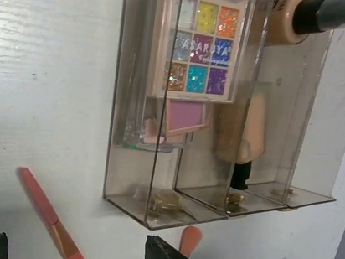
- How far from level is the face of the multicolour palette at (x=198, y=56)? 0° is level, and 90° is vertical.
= 3°
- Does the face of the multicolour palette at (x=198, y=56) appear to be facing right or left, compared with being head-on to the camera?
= Right
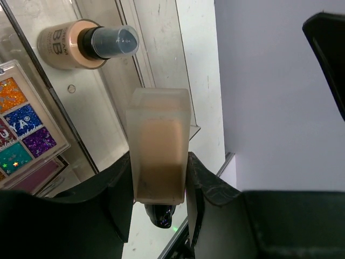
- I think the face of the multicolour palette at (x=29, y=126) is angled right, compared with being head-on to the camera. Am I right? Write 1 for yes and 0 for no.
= 1
